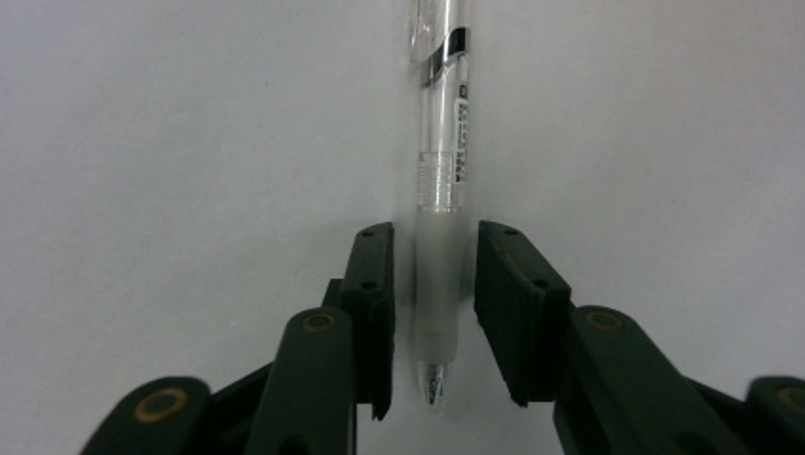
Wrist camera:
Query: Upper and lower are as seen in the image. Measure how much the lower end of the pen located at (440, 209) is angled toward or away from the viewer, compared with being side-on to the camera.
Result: away by 5°
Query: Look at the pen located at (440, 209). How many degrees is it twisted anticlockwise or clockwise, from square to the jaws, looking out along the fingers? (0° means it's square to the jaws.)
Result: clockwise by 2°
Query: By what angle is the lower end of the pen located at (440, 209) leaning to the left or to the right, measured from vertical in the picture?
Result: left by 2°
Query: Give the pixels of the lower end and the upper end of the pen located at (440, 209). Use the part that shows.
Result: (432, 410) and (448, 0)
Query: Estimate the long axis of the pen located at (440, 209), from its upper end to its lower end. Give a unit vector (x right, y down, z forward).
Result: x=-0.03, y=0.99, z=0.12
